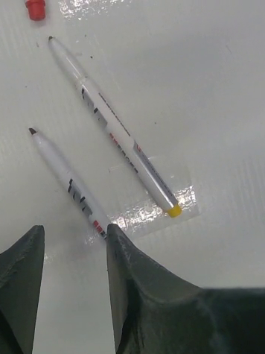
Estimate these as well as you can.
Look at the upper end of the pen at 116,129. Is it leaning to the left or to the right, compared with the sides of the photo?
Left.
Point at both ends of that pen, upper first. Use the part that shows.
50,36 and 177,216
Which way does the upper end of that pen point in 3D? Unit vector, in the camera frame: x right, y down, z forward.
[-0.56, -0.78, -0.27]
